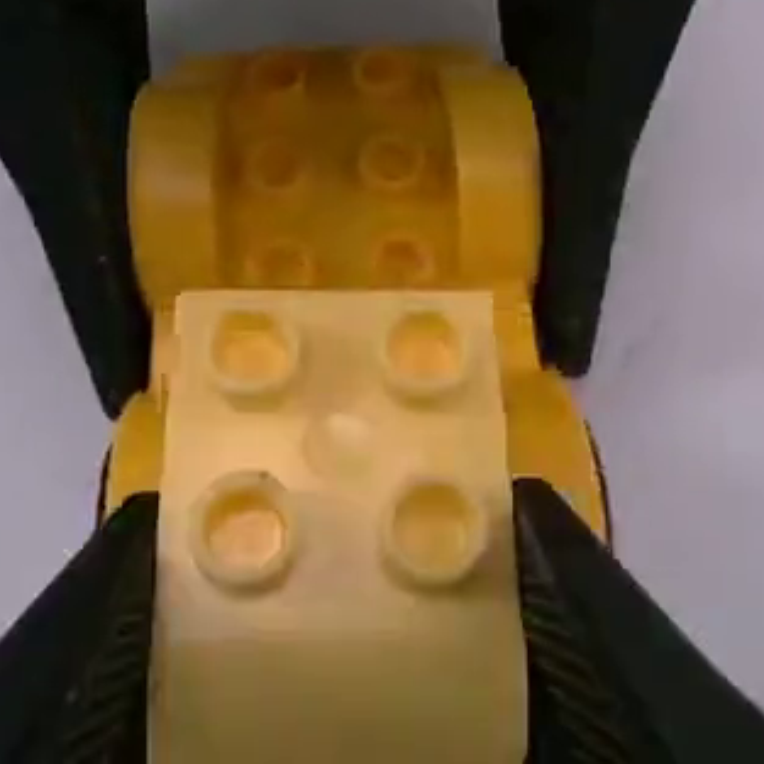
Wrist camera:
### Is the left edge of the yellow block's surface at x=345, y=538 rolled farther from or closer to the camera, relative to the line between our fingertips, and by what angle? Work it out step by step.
Normal (right, down, forward): [0.02, -0.32, -0.95]
Line between the fingertips: [1.00, -0.01, 0.03]
Result: 0 degrees

